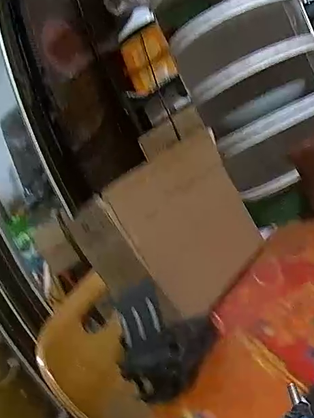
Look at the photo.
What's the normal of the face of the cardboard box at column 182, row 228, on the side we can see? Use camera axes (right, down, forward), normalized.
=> [0.54, -0.31, -0.78]
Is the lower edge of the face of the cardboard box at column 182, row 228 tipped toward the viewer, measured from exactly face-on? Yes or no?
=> yes
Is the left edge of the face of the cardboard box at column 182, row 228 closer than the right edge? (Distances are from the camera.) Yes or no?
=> yes
